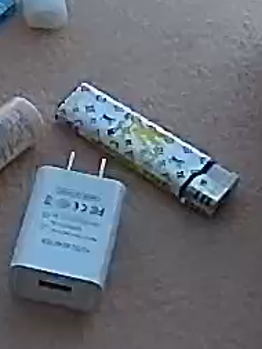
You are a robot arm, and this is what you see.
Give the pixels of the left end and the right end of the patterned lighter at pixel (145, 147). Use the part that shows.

(64, 95) and (227, 200)

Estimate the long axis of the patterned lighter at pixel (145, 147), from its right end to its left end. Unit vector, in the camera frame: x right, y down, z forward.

[-0.80, -0.53, 0.26]

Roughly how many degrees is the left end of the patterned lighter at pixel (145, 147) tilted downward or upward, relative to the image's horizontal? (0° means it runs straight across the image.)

Up by 33 degrees.

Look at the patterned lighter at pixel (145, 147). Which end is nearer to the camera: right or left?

Right.

